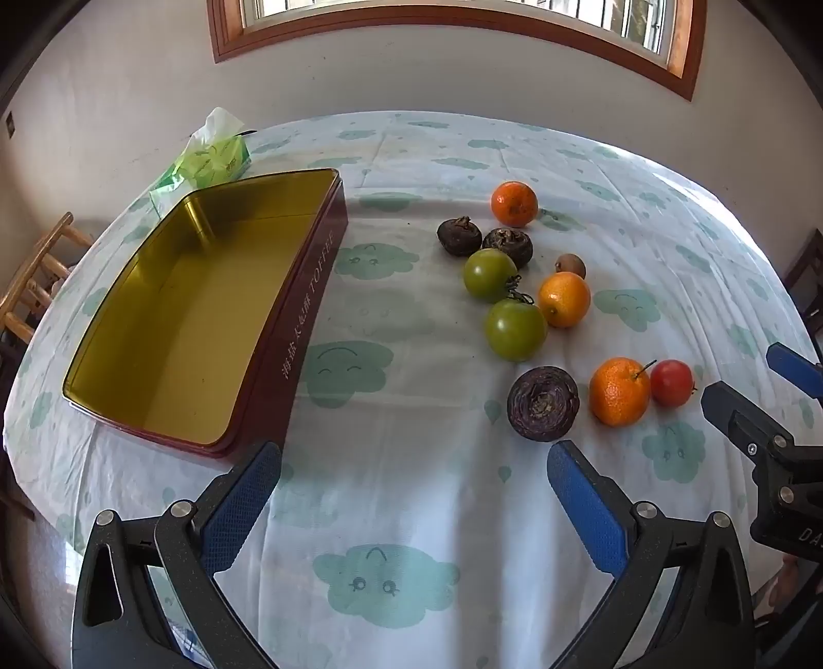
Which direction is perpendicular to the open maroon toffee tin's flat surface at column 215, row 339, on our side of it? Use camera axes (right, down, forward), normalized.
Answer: (0.00, -0.58, -0.81)
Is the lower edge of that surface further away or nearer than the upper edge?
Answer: Nearer
